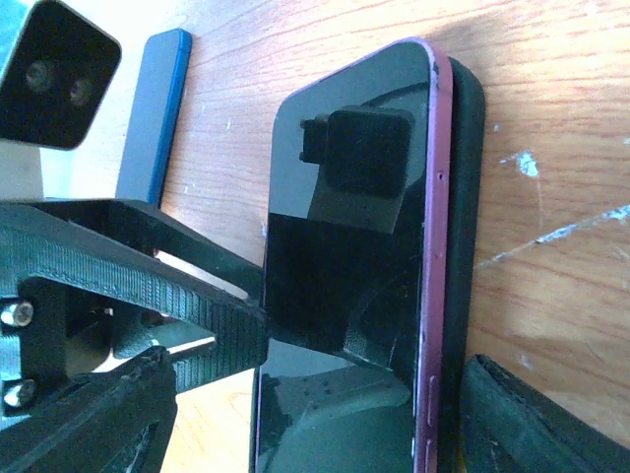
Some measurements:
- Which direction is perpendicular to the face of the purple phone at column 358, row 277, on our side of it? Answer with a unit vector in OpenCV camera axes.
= [-0.76, -0.05, -0.65]
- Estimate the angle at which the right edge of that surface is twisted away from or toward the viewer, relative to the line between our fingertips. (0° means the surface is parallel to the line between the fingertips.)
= toward by 48 degrees
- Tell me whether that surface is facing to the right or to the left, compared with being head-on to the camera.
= left
